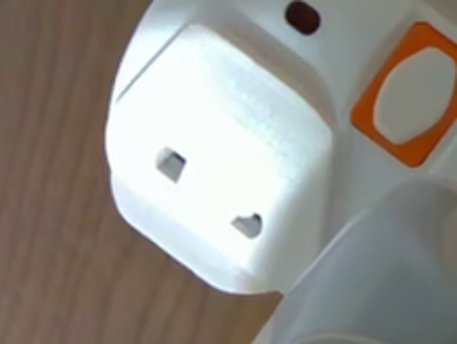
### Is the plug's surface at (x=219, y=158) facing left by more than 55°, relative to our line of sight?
No

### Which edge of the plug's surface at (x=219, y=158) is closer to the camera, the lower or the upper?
Upper

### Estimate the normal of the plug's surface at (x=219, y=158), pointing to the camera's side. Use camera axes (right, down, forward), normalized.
x=-0.68, y=0.27, z=-0.68

